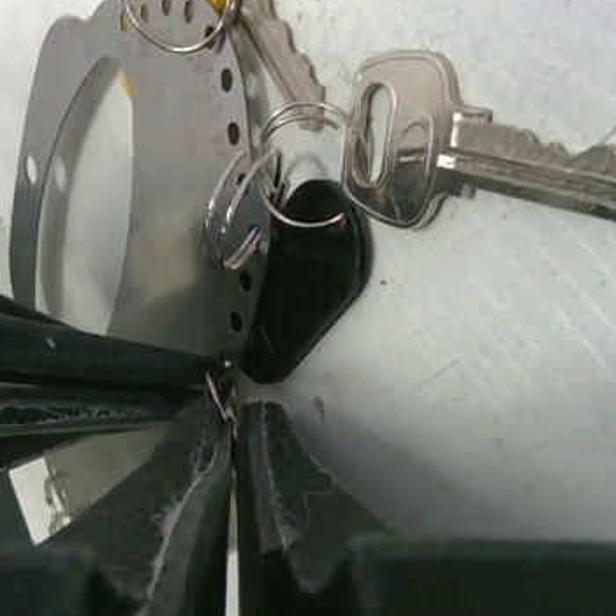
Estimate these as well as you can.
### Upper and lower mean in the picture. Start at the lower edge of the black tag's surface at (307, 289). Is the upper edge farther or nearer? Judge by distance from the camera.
nearer

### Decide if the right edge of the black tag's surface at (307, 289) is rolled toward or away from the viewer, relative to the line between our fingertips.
toward

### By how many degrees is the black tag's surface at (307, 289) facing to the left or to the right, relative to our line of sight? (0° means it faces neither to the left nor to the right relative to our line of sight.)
left by 52°

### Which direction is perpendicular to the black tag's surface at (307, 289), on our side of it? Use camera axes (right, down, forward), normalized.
x=-0.78, y=0.14, z=-0.61

